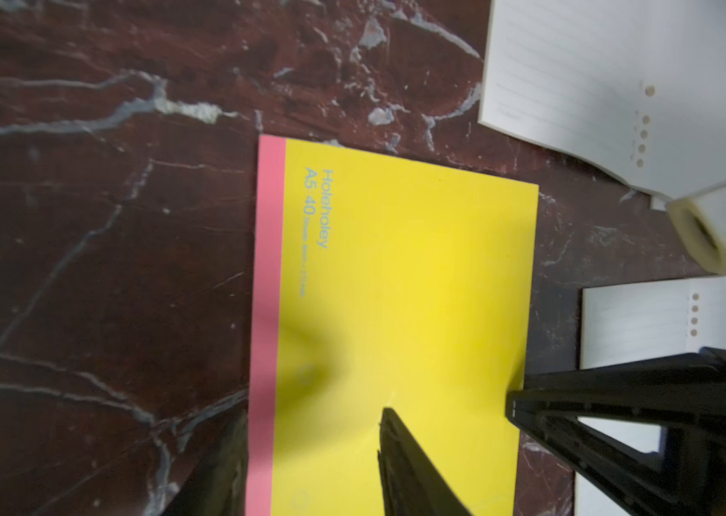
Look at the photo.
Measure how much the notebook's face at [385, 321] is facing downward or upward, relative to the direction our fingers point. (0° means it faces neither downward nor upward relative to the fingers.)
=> up by 25 degrees
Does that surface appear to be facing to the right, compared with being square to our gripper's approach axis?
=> yep
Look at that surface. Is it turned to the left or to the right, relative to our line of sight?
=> right
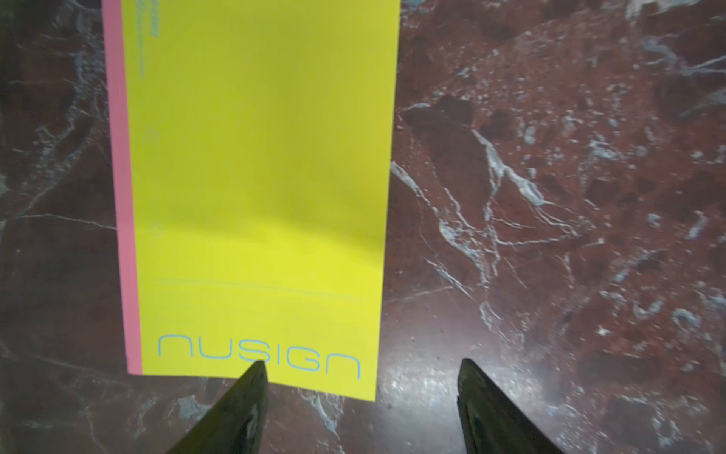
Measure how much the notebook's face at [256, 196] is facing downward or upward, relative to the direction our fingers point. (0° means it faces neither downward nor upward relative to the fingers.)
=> up by 20 degrees
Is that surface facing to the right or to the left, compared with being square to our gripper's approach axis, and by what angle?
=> 0 degrees
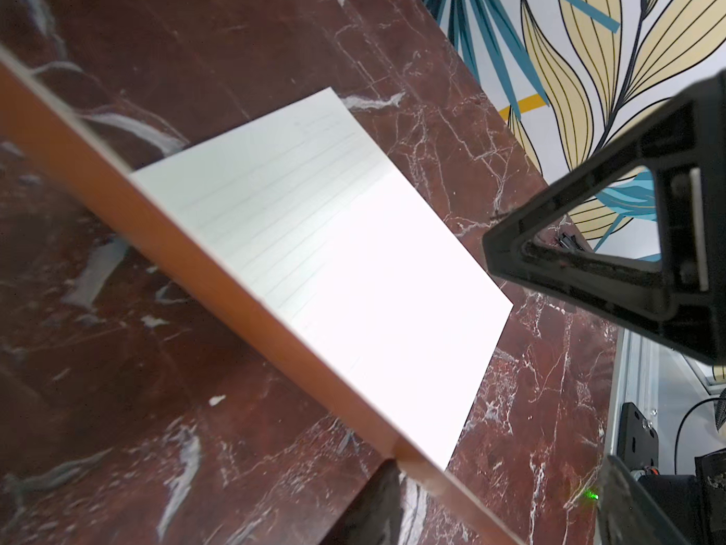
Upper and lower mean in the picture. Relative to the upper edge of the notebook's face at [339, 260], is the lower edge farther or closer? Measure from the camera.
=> closer
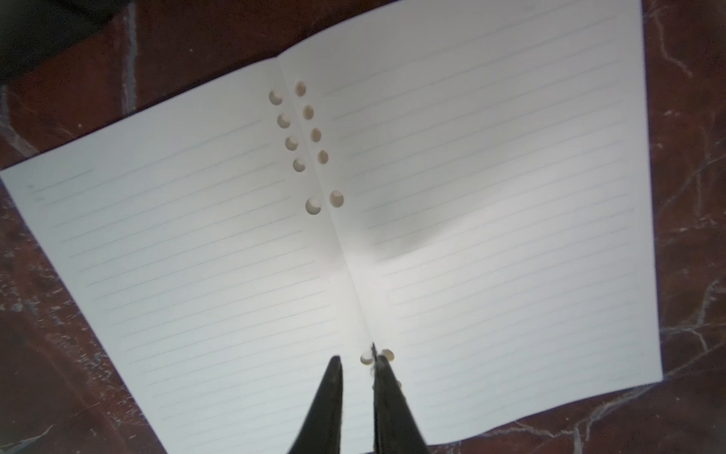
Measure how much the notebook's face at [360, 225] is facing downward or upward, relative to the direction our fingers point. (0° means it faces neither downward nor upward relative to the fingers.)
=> up by 12 degrees
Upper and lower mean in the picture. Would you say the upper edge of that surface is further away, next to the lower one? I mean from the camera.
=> nope
